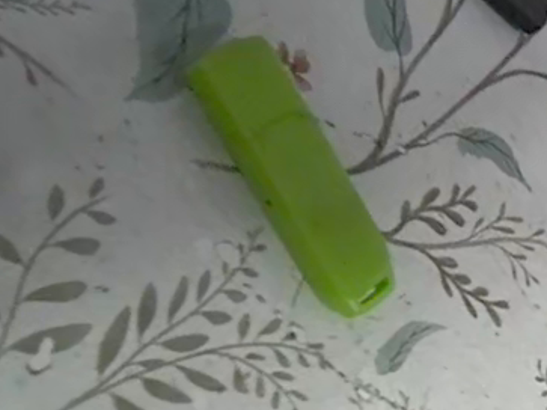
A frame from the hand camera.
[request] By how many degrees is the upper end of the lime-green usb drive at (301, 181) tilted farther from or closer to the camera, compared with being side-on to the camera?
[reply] farther from the camera by 1 degree
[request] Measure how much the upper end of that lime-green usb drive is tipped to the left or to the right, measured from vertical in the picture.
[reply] to the left by 30 degrees
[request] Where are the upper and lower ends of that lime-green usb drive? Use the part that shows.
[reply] (222, 42) and (372, 308)
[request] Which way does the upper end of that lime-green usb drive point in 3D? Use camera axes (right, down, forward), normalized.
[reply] x=-0.46, y=-0.89, z=0.01
